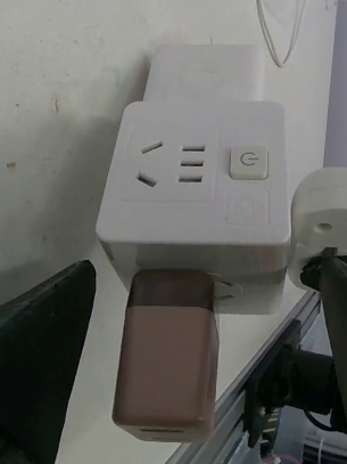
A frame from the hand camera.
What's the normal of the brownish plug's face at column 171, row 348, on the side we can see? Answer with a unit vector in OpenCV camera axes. x=-0.12, y=-0.47, z=-0.88
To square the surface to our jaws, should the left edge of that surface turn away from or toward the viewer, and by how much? Turn it 1° toward the viewer
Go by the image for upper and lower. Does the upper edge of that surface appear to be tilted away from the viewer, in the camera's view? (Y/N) Y
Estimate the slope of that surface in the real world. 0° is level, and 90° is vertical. 76°
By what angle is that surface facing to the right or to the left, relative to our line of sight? 7° left
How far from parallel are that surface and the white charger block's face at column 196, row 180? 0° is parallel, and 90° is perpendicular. 4°
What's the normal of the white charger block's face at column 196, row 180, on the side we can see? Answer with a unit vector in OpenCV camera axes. x=-0.16, y=-0.51, z=-0.84
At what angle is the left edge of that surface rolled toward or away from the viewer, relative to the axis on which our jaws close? 4° away
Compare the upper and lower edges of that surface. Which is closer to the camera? Lower
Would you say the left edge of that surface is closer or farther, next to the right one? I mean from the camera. Farther
